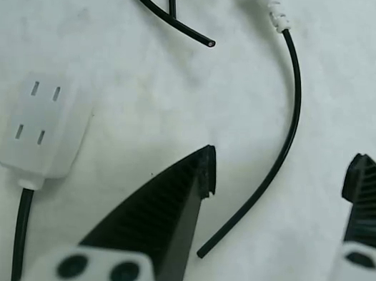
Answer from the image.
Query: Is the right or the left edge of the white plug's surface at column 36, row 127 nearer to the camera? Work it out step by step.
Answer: Normal (right, down, forward): (-0.21, -0.06, -0.98)
Result: Right
